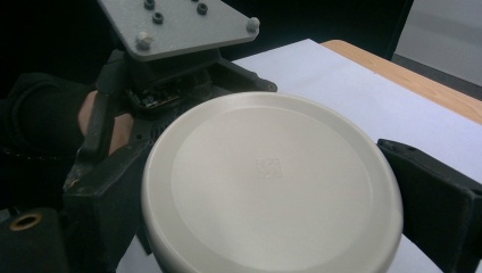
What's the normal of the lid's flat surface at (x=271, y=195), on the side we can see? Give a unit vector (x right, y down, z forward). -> (0.04, -0.65, -0.76)
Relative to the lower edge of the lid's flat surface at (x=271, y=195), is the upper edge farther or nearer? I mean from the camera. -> farther
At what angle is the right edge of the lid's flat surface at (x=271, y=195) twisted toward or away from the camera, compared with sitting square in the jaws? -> away by 2°
